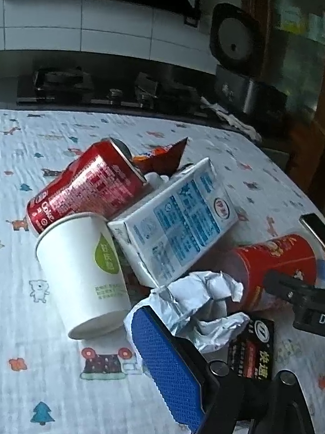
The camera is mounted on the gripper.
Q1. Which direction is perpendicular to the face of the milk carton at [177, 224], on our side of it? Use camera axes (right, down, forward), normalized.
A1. x=0.51, y=-0.10, z=-0.85

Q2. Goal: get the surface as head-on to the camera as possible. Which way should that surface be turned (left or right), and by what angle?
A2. Turn it 34° left

